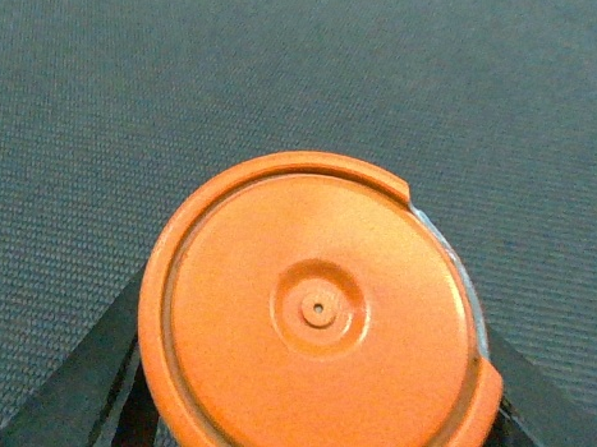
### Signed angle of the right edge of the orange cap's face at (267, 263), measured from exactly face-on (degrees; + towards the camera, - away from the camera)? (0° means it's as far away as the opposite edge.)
-6

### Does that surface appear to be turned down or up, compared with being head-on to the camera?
Up

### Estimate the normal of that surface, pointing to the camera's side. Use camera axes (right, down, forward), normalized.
(0.15, -0.29, -0.95)

